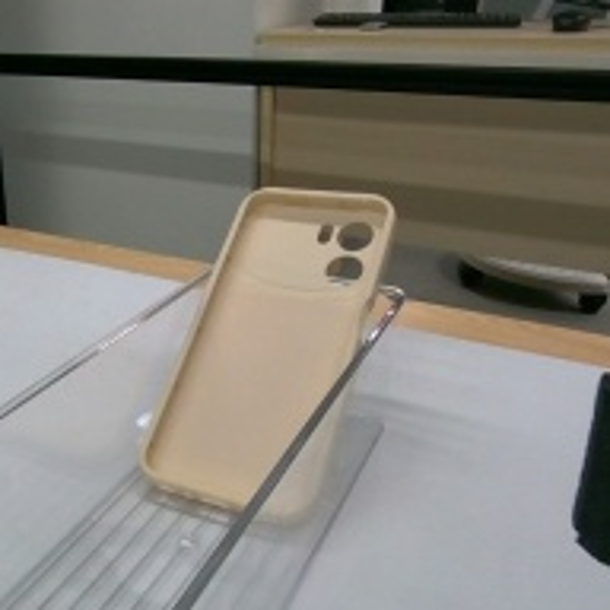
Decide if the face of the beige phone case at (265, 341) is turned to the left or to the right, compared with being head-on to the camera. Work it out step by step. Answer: Normal (right, down, forward): [-0.09, -0.59, -0.80]
Result: To the left
